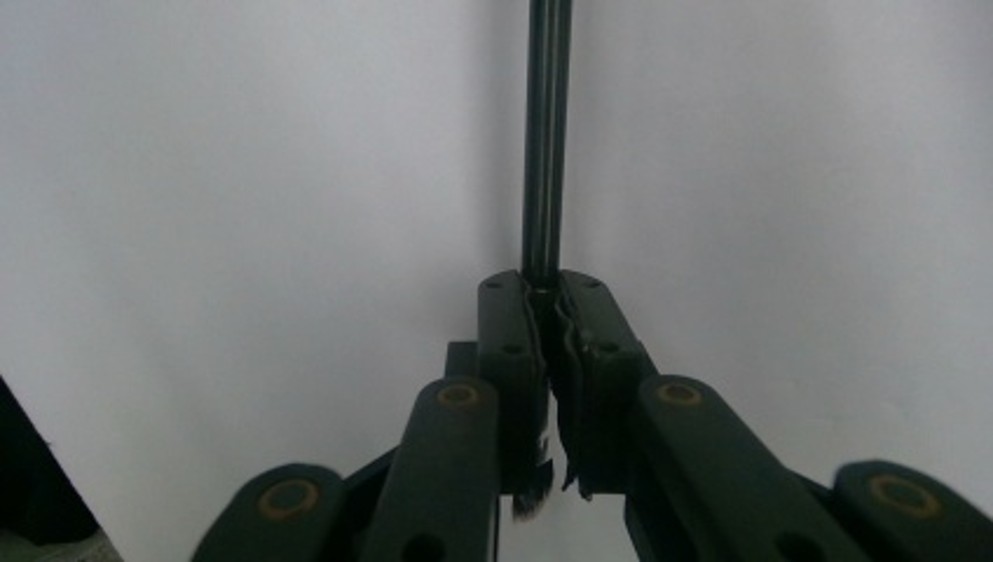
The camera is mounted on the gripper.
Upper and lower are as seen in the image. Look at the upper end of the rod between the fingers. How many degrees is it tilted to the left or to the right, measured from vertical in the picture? 2° to the right
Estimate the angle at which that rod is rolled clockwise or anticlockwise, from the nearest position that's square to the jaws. 1° clockwise
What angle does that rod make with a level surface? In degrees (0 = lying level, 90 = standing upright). 4°
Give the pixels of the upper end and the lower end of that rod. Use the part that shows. column 551, row 0 and column 539, row 289
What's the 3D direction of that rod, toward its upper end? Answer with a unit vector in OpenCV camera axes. (0.02, -0.96, -0.27)
